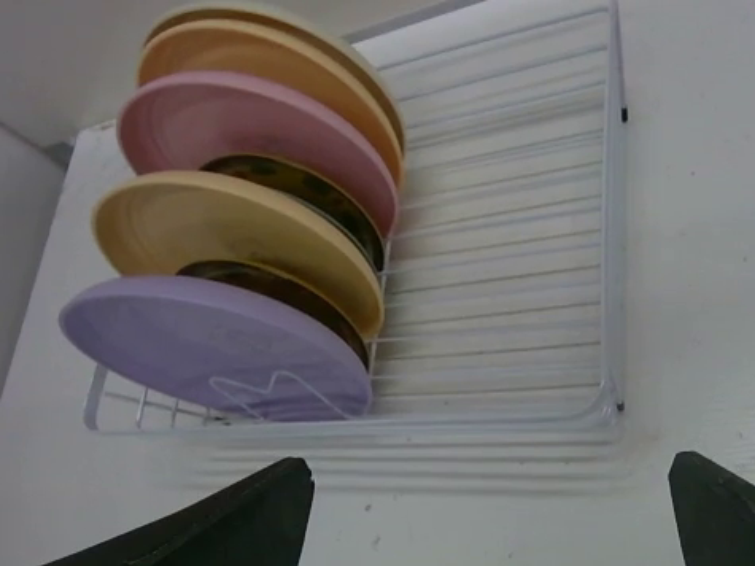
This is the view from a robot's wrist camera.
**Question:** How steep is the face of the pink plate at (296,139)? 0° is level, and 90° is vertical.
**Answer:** 80°

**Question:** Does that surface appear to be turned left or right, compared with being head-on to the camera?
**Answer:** left

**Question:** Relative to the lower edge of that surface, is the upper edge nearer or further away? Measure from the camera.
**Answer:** nearer

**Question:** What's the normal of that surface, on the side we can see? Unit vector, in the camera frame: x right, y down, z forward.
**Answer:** x=-0.27, y=0.82, z=-0.51

